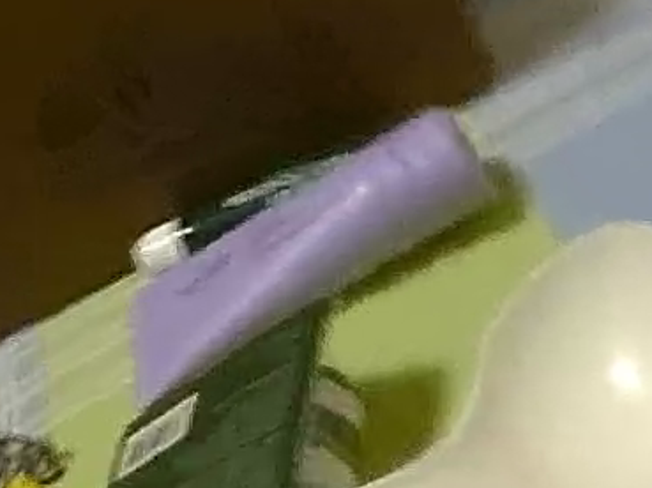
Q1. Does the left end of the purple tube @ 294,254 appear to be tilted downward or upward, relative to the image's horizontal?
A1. downward

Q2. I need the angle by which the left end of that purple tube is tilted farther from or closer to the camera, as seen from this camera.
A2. 21 degrees farther from the camera

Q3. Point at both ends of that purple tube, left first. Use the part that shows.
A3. 118,365 and 472,145

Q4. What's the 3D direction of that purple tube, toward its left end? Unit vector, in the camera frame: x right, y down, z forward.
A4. (-0.81, 0.50, 0.32)

